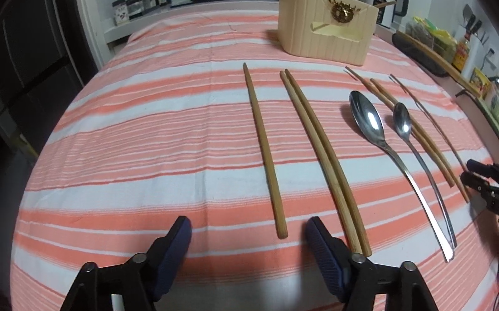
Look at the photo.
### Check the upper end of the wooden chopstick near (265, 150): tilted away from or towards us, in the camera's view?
away

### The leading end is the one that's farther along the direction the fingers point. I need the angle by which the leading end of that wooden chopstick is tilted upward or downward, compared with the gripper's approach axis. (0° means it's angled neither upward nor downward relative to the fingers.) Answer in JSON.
{"direction": "up", "degrees": 41}

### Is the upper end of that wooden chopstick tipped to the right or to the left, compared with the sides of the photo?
left

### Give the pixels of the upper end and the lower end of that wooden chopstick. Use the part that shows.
(244, 62) and (283, 238)

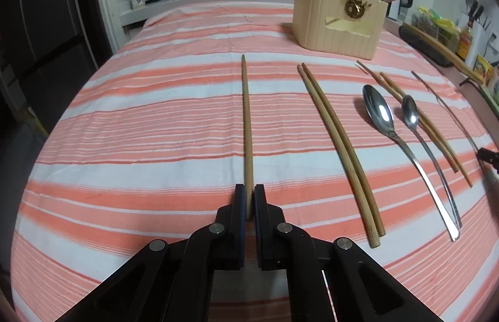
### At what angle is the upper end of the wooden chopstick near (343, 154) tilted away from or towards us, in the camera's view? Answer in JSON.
{"direction": "away", "degrees": 37}

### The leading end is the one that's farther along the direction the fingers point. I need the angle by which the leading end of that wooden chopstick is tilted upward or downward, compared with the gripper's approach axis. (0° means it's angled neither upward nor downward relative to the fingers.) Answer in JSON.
{"direction": "up", "degrees": 35}

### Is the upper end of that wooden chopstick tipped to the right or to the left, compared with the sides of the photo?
left

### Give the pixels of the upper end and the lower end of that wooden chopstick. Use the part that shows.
(296, 65) and (375, 247)

